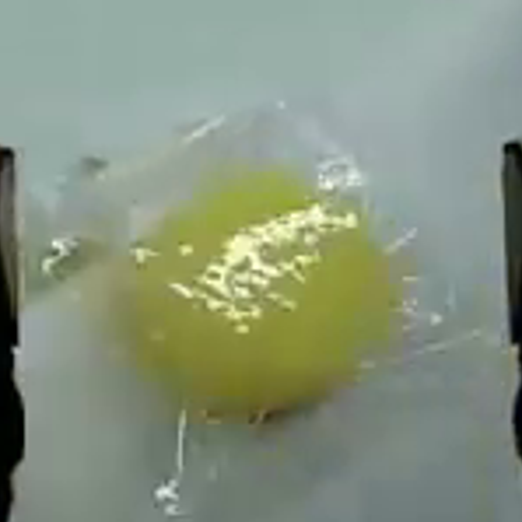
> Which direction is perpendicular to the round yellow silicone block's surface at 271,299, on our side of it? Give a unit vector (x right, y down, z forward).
(0.47, -0.37, -0.80)
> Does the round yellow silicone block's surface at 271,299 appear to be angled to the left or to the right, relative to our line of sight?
right
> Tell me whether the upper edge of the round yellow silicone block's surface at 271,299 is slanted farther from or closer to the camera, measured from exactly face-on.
farther
